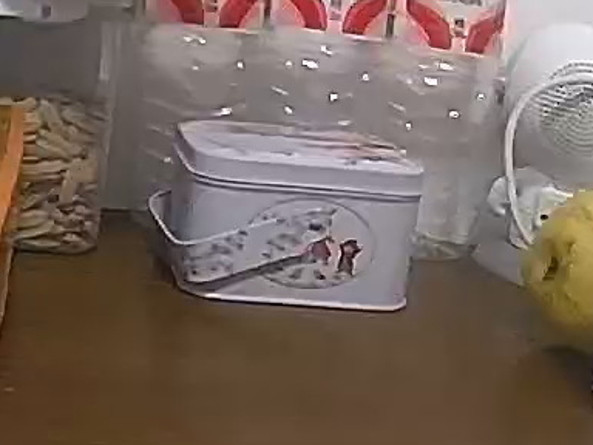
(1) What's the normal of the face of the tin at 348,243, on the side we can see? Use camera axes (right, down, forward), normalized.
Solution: x=0.28, y=0.23, z=-0.93
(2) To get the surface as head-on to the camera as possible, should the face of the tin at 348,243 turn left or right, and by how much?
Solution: turn it 19 degrees left
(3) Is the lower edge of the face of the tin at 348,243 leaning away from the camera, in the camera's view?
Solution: yes
